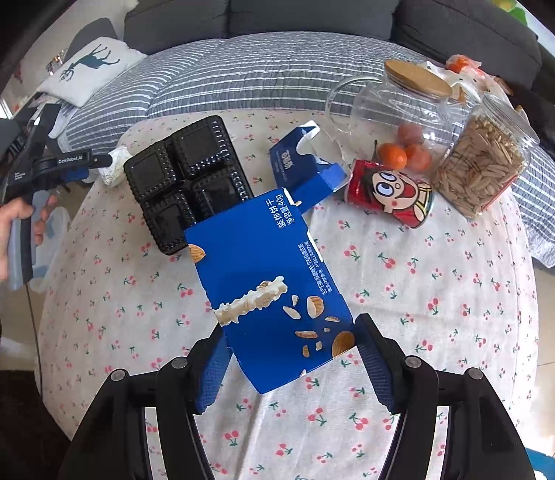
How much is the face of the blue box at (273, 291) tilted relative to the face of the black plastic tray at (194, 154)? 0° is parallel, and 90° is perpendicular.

33°

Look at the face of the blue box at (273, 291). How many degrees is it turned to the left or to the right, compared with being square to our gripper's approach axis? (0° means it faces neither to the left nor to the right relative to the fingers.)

4° right

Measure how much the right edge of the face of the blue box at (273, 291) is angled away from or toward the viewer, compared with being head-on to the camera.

2° toward

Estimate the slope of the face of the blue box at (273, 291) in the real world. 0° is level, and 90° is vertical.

11°

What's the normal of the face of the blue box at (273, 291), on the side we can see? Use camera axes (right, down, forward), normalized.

(-0.01, -0.31, -0.95)

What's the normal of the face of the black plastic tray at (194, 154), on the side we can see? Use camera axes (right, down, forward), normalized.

(0.24, 0.20, -0.95)

